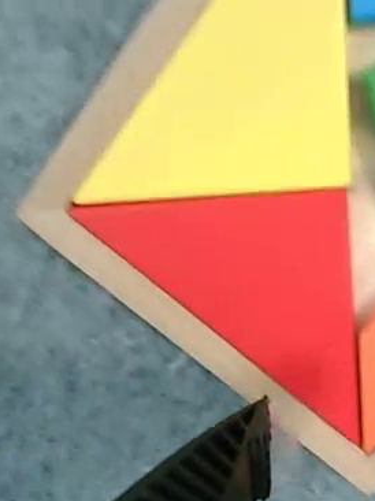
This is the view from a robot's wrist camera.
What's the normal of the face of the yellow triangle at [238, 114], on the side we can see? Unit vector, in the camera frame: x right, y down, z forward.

(-0.31, 0.19, -0.93)

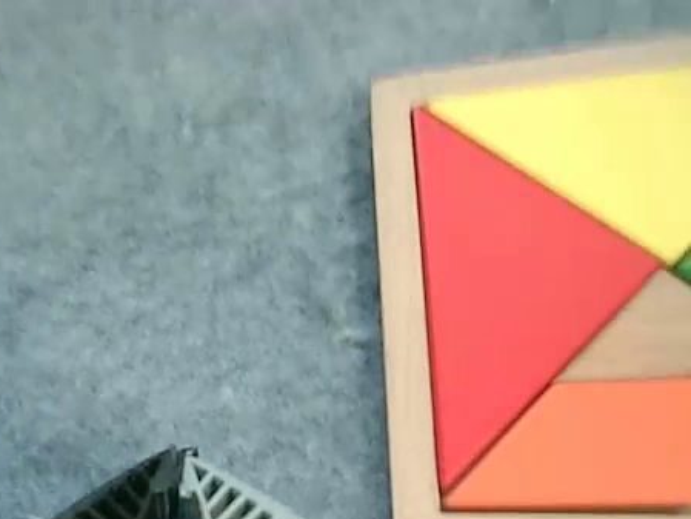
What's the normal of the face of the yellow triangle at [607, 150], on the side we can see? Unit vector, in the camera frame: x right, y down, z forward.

(-0.06, -0.45, -0.89)

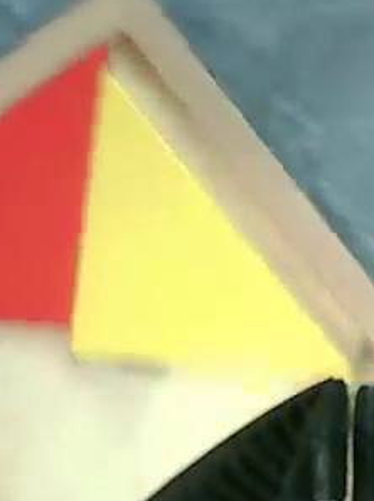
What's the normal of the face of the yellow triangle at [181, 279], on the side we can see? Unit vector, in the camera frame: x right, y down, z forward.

(-0.12, 0.05, -0.99)

